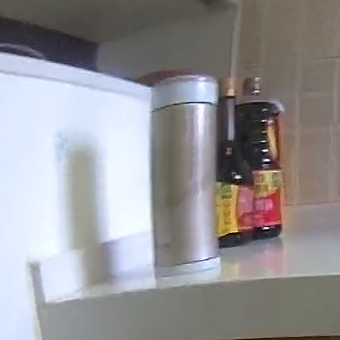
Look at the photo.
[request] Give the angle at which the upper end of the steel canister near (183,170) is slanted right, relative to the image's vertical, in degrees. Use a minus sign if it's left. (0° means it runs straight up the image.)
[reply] -1
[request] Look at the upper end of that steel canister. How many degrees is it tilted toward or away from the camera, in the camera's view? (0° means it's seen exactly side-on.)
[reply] Away from the camera by 5 degrees.
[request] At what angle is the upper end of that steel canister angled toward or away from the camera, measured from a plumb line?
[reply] Away from the camera by 1 degree.
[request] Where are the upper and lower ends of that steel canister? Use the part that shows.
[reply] (185,75) and (187,265)
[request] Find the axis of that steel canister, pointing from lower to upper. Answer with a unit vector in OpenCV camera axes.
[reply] [-0.08, -0.99, 0.08]
